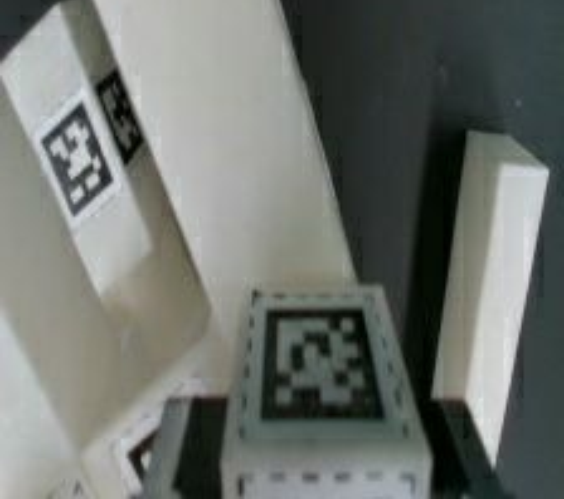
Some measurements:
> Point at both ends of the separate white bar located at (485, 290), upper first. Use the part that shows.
(511, 137) and (460, 441)
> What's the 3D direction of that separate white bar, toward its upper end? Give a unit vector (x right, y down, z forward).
(0.09, -0.91, -0.41)
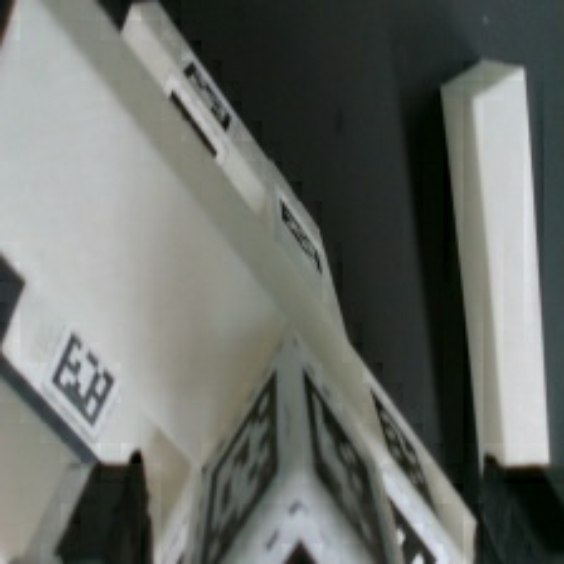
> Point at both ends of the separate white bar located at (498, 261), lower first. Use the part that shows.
(514, 464) and (483, 62)
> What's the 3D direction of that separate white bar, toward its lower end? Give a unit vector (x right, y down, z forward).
(0.30, 0.90, 0.33)
